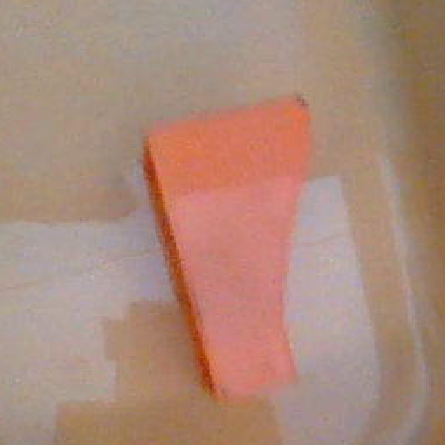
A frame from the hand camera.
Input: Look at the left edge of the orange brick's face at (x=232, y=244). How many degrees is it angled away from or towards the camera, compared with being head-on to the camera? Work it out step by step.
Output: Normal (right, down, forward): (0.09, -0.16, -0.98)
Result: 6 degrees towards.
